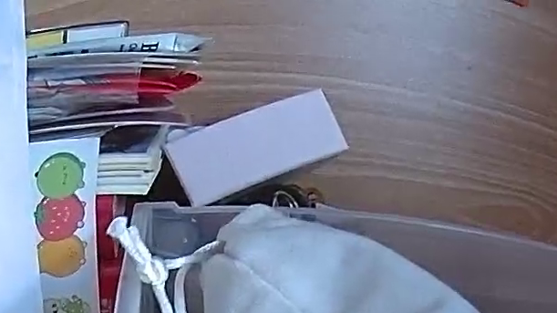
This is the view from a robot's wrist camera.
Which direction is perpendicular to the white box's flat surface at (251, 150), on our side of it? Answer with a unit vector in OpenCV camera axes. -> (0.15, -0.11, -0.98)
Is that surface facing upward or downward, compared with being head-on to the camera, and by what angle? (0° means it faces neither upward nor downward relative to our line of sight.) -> Upward by 7 degrees.
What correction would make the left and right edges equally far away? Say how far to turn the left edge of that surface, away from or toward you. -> Turn it away from me by 6 degrees.
